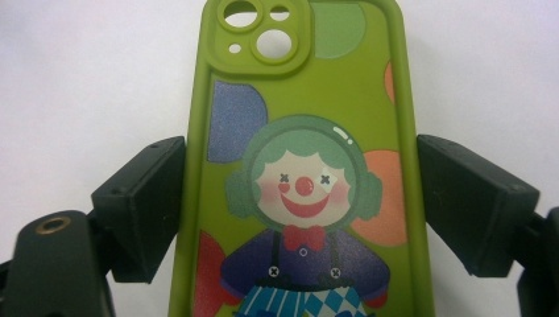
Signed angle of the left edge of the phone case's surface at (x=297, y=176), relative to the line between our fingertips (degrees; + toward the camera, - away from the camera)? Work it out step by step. Normal (right, down, forward): [0.00, -0.26, -0.96]
Line between the fingertips: [1.00, 0.01, 0.01]
Result: -1
